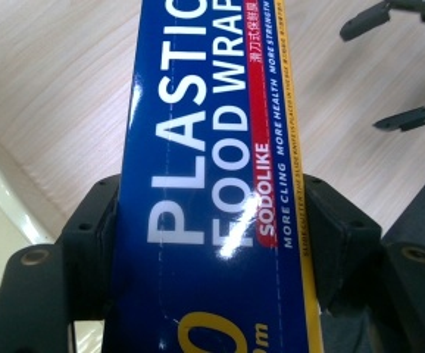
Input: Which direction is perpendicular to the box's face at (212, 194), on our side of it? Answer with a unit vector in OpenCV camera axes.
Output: x=0.07, y=-0.37, z=-0.93
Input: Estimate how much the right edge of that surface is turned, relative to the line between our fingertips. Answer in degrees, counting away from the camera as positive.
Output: -2
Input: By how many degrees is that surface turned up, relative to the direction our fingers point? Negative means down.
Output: 39
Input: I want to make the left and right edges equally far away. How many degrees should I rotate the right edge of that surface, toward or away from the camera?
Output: Turn it toward the camera by 5 deg
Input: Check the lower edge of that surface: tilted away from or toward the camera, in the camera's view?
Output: Toward the camera
